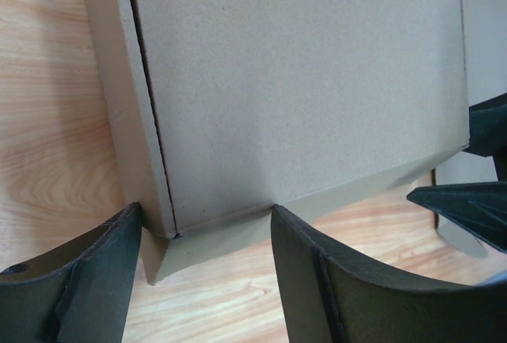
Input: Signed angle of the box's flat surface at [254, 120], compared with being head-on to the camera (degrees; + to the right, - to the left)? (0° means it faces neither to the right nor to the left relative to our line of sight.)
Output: 35
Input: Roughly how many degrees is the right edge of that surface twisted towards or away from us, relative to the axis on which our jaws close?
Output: 26° away from us
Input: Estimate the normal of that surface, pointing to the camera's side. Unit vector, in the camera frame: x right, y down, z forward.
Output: [0.57, 0.00, -0.82]
